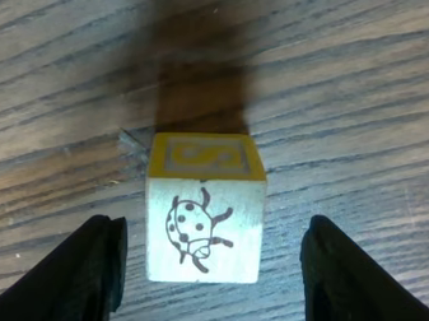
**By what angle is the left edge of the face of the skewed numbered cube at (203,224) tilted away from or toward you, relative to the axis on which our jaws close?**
toward me by 1°

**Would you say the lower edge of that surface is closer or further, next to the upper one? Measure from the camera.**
further

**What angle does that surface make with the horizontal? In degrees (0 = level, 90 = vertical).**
1°

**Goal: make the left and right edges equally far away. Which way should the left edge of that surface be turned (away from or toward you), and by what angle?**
turn it away from me by 2°

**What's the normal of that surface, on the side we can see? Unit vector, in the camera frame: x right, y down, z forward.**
[0.06, 0.41, -0.91]

